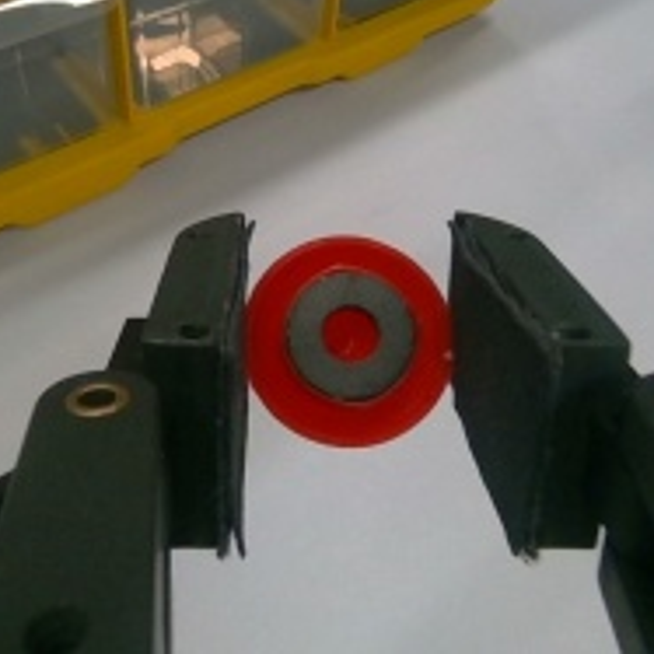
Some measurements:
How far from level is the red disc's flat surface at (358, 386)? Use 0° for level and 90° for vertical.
36°
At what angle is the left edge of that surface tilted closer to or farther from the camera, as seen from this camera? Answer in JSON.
{"direction": "closer", "degrees": 5}
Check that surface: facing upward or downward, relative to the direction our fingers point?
Up
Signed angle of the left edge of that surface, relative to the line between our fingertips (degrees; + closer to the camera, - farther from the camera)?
-1
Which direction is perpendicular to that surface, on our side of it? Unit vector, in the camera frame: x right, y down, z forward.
x=0.05, y=0.03, z=-1.00
